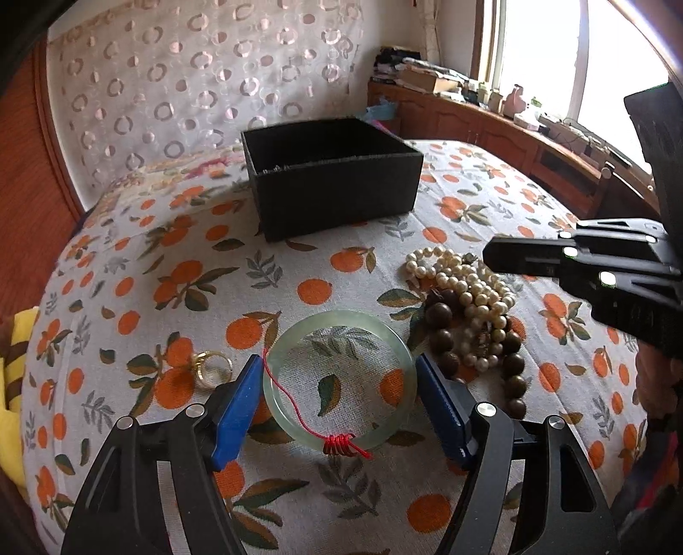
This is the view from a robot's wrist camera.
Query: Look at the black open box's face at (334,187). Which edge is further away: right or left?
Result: the right edge
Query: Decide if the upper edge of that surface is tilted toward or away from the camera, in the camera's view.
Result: toward the camera
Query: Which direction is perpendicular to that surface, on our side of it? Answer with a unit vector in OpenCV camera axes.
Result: (0.37, 0.70, -0.61)
